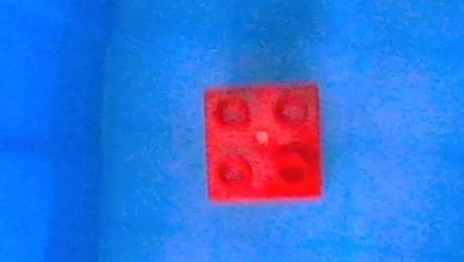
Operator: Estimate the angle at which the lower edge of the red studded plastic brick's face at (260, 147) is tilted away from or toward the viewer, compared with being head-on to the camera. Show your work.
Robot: Normal (right, down, forward): x=-0.13, y=0.05, z=-0.99
Result: Away from the viewer by 4 degrees
